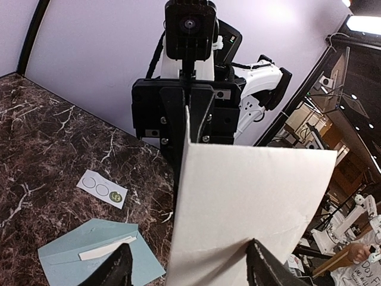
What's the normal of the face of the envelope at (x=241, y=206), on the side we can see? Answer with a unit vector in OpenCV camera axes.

[0.18, 0.28, -0.94]

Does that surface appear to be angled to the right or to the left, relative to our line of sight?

To the right

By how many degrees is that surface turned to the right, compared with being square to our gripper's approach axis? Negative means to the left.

10

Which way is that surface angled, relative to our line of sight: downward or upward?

Downward

